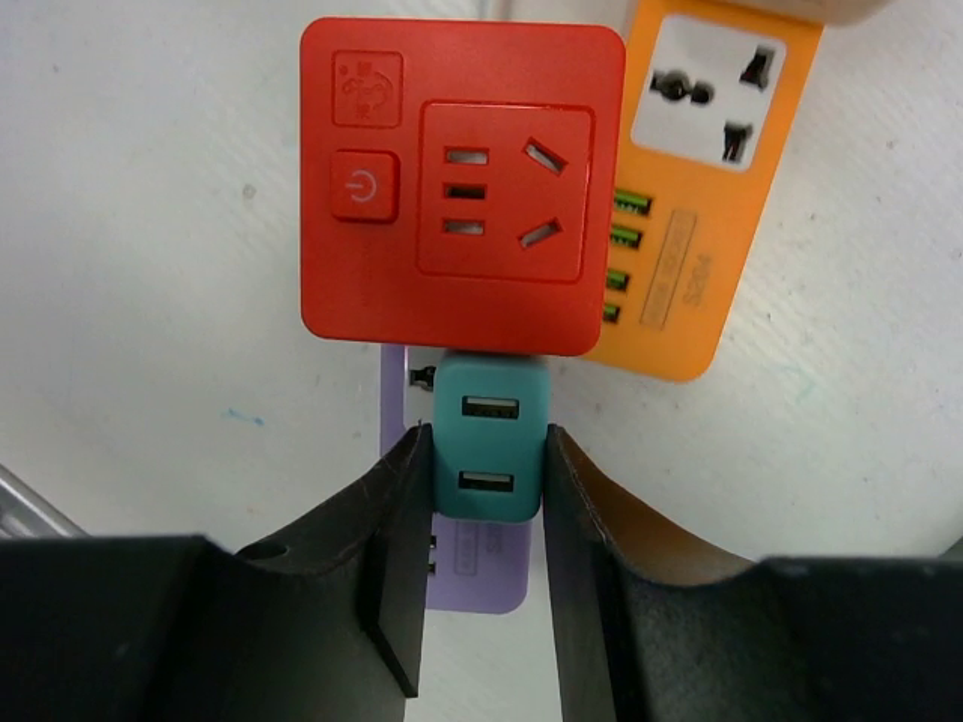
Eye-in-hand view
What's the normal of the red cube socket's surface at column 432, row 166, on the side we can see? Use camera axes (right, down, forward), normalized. x=-0.10, y=0.20, z=-0.97
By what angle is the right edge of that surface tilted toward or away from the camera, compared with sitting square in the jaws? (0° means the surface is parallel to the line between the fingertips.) 5° toward
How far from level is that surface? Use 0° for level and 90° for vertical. 2°
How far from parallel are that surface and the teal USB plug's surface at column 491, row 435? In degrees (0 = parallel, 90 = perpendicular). 3°
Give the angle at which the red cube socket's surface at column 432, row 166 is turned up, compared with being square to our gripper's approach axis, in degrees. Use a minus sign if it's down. 37
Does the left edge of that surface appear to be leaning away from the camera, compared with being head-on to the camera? yes
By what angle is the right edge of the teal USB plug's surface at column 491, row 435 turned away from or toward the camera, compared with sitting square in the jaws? 3° toward
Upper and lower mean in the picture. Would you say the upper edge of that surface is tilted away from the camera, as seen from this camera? no
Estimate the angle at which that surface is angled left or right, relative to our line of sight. 4° left
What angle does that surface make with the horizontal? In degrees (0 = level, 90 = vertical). 2°
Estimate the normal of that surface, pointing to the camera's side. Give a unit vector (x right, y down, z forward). x=-0.08, y=0.16, z=-0.98
